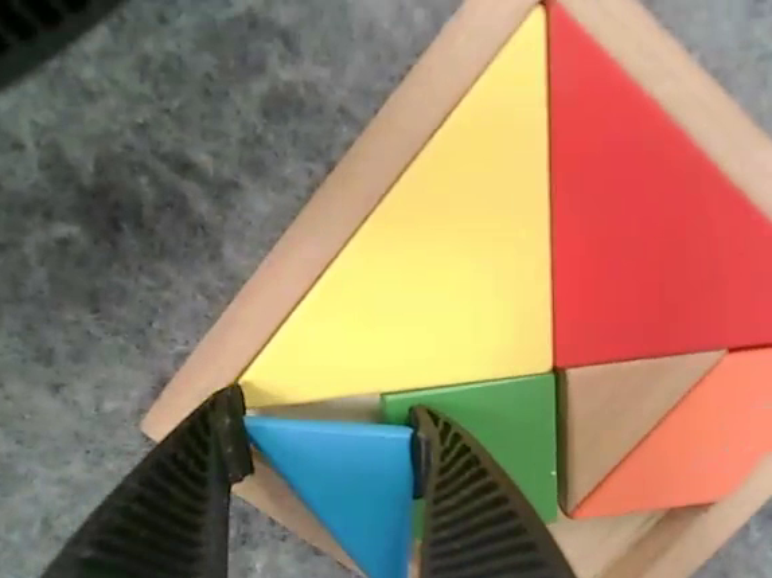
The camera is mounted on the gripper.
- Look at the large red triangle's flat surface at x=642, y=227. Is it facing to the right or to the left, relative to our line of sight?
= right
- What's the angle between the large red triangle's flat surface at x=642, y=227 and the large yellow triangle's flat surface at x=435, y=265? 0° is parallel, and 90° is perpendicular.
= 1 degree
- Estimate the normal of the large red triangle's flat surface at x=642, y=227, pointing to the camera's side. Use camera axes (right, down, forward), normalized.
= x=0.14, y=0.20, z=-0.97
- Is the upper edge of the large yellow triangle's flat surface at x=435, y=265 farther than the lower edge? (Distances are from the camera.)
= no
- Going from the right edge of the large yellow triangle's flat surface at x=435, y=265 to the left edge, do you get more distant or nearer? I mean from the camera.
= nearer
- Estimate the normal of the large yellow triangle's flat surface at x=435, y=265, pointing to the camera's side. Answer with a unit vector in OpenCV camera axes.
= x=0.14, y=0.21, z=-0.97
